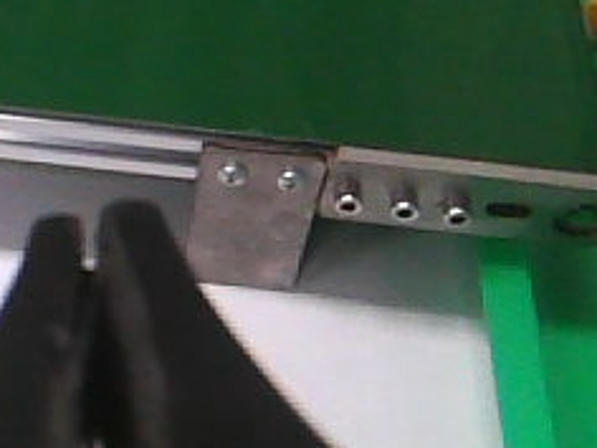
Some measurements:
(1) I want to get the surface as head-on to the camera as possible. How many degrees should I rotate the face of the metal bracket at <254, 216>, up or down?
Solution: turn it up by 56 deg
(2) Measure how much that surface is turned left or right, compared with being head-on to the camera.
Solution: left by 4 deg
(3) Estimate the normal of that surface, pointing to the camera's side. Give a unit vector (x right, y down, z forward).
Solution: x=-0.01, y=0.84, z=-0.55
